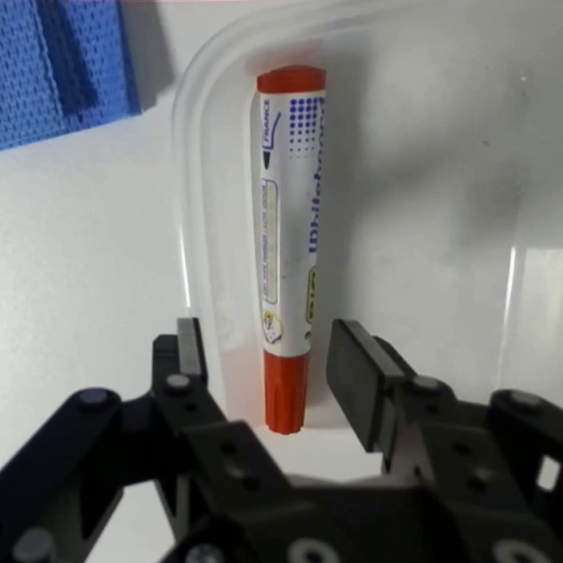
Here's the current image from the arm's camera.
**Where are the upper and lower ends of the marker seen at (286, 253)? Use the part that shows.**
(291, 66) and (282, 433)

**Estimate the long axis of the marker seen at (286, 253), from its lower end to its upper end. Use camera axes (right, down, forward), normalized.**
x=0.02, y=-0.91, z=-0.41

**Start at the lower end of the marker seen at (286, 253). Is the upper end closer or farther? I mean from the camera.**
closer

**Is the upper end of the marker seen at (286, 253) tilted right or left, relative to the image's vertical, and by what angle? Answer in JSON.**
{"direction": "right", "degrees": 1}

